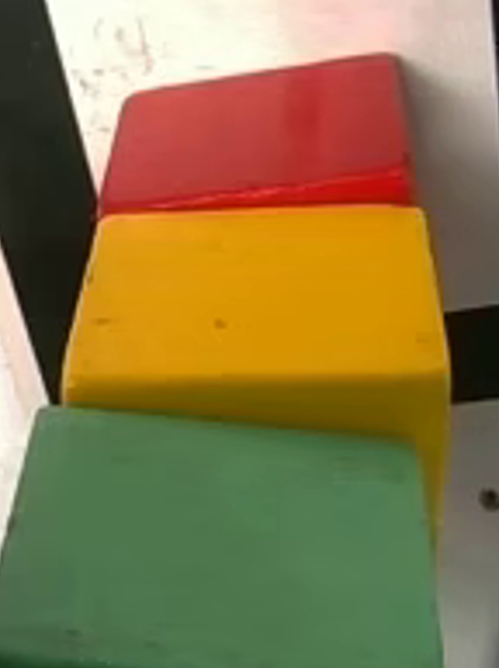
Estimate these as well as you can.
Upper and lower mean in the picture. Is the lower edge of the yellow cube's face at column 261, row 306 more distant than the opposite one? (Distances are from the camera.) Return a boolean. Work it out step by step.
Normal (right, down, forward): [-0.04, -0.85, -0.53]
Result: false
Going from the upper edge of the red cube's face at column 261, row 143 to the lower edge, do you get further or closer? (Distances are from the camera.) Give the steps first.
Normal (right, down, forward): [-0.11, -0.84, -0.54]
Result: closer
